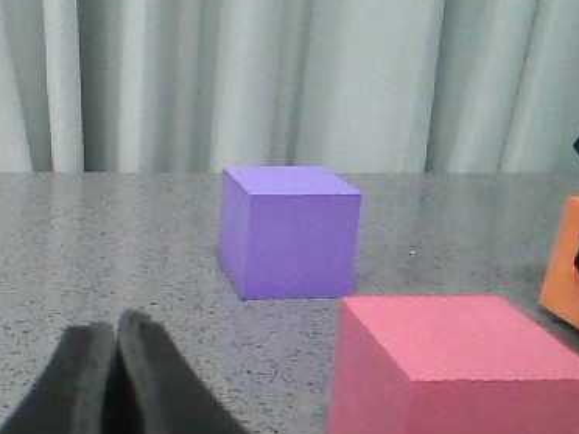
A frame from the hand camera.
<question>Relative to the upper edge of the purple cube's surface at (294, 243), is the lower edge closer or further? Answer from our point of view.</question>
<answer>further</answer>
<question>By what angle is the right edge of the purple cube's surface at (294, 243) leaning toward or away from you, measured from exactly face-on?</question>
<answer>20 deg away</answer>
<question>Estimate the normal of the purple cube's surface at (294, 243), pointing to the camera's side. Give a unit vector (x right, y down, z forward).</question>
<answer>(0.31, 0.32, -0.89)</answer>
